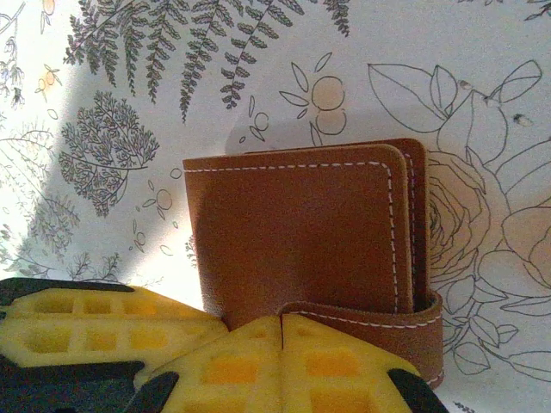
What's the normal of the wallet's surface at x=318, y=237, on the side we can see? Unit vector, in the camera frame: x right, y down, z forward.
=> [-0.54, 0.23, -0.81]
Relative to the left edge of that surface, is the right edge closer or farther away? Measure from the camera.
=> Closer
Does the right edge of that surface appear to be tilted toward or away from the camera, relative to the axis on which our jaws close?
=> Toward
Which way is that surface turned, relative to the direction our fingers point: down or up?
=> Up
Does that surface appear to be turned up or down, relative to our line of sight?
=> Down
